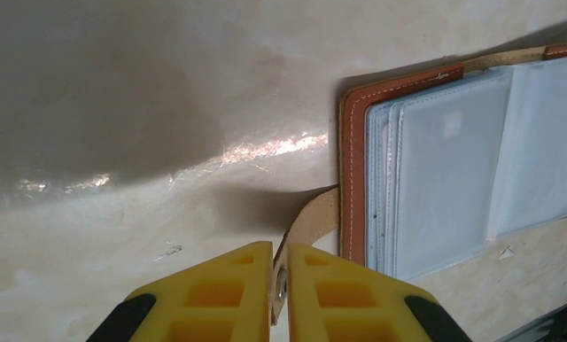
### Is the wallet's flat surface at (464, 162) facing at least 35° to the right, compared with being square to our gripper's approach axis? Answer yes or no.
no

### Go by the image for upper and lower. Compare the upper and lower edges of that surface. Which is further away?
the lower edge

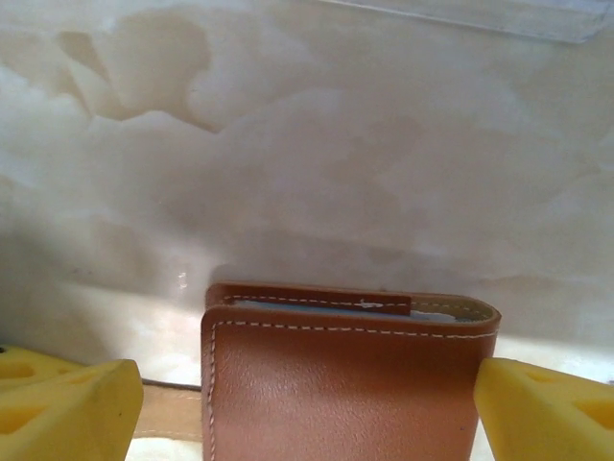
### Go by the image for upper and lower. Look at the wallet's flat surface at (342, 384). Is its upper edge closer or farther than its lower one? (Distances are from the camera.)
closer

